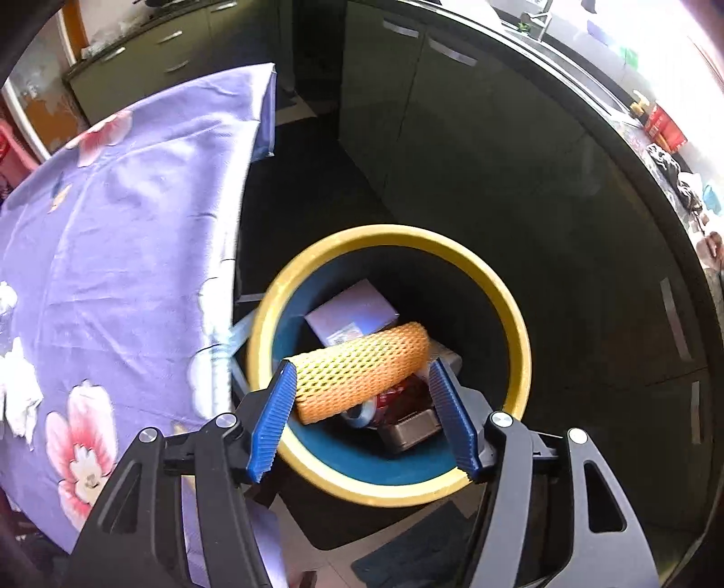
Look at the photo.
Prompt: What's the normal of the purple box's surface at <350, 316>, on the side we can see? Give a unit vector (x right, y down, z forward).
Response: x=0.05, y=-0.42, z=-0.91

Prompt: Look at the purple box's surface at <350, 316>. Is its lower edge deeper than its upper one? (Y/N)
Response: N

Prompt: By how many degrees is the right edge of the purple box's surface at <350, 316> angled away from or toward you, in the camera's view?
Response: away from me by 1 deg

